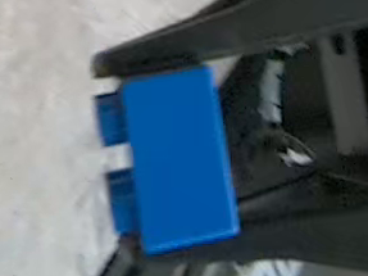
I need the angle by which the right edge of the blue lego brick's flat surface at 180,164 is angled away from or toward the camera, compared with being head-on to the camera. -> 3 deg toward
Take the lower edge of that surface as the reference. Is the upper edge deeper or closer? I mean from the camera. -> closer
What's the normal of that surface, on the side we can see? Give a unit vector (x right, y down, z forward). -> [-0.04, 0.14, -0.99]
